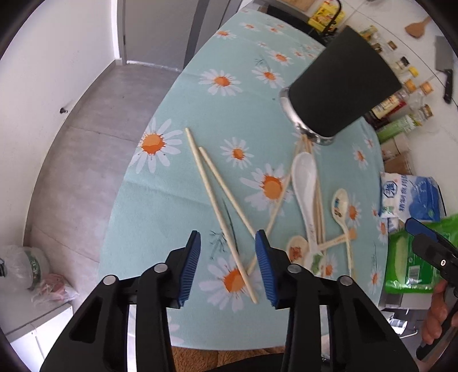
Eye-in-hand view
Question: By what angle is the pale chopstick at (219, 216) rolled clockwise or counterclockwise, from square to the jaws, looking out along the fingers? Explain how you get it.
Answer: Ends: upper (186, 127); lower (256, 303)
Axis, lower to upper (right, down, forward): [-0.37, -0.91, 0.16]
Fingers: [-0.01, -0.23, 0.97]
Result: 24° CCW.

